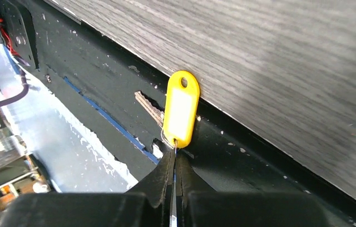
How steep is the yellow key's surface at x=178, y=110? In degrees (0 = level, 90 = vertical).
3 degrees
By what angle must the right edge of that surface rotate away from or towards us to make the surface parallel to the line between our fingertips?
Turn it away from us by 39 degrees
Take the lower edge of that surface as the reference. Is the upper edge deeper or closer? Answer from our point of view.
Closer
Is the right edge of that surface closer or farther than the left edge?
Closer
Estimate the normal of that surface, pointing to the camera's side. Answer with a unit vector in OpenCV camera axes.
[-0.64, 0.31, -0.70]
